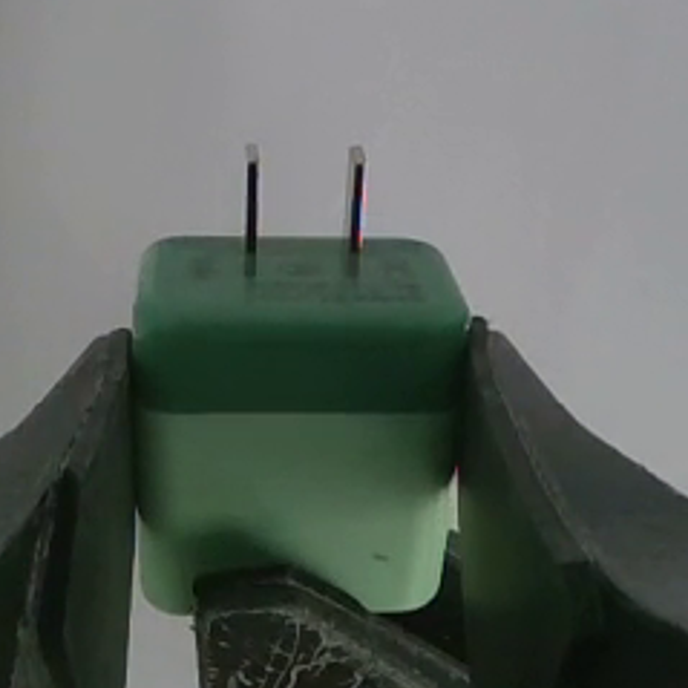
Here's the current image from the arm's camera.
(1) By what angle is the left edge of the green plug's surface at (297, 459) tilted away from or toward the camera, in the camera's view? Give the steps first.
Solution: Normal (right, down, forward): [0.13, 0.49, -0.86]
Result: Toward the camera by 7 degrees.
